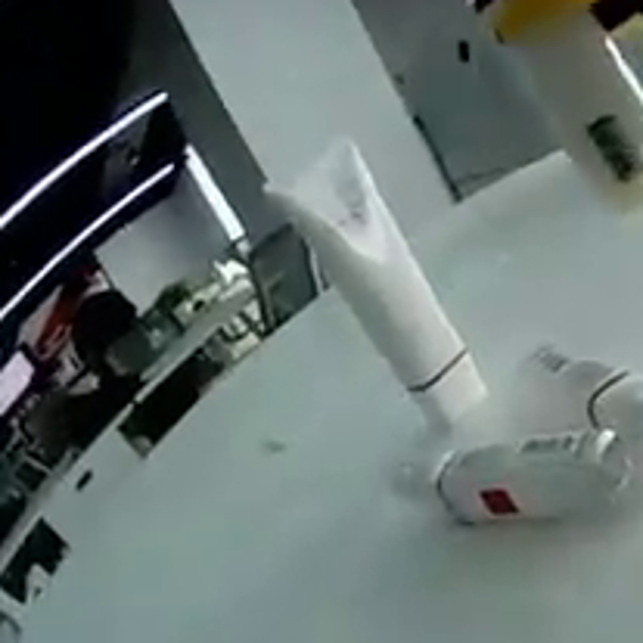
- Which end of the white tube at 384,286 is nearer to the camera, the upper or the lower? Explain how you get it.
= Ends: upper 307,158; lower 465,415
Axis, lower to upper (right, down, forward): [-0.57, -0.81, -0.13]
Result: The upper end.
